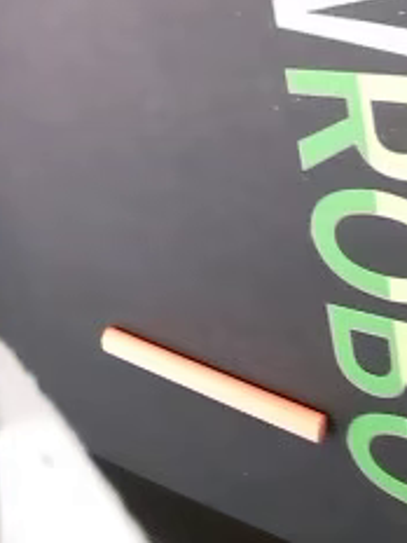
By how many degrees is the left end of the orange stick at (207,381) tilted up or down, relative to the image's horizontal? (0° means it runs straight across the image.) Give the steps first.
Ends: left (101,337); right (324,430)
Result: Up by 23°.
